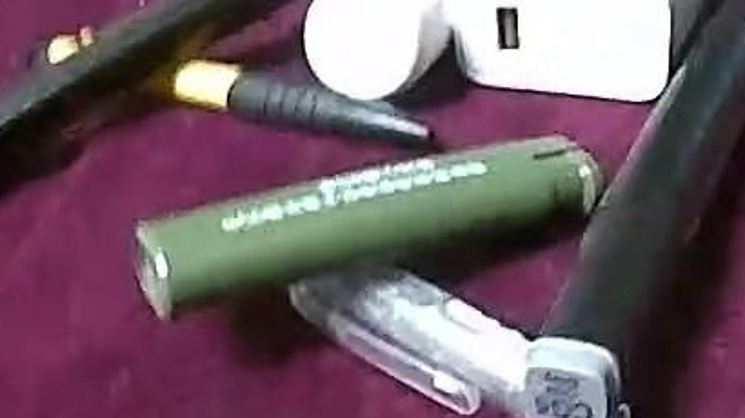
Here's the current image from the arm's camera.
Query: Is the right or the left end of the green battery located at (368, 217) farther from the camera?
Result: Right
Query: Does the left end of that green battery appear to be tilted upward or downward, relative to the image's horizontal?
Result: Down
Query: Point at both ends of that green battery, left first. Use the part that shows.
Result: (138, 276) and (603, 171)
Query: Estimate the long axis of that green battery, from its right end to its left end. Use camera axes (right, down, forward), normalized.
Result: [-0.94, 0.19, -0.28]
